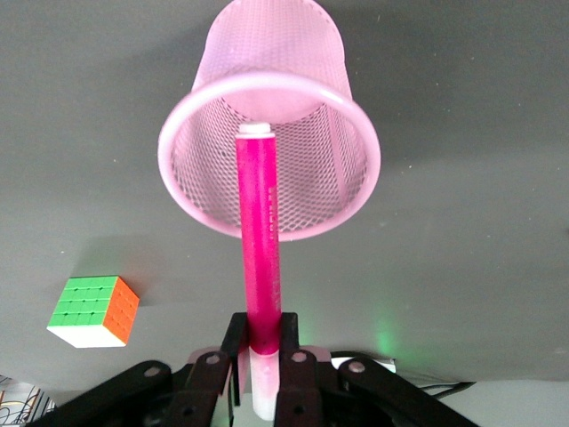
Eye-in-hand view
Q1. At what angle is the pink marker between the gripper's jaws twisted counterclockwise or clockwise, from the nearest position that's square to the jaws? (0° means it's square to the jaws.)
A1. 0°.

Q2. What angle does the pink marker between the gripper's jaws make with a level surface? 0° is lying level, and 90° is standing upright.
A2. 30°.

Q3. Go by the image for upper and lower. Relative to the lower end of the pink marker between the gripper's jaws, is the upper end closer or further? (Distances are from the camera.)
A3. Closer.

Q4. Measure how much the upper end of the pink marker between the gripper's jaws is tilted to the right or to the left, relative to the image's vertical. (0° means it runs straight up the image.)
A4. Left by 2°.

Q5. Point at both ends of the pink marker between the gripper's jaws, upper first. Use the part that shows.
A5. [255, 122] and [267, 419]

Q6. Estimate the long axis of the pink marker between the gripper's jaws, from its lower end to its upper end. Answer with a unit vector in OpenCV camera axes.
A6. [-0.01, -0.95, -0.32]

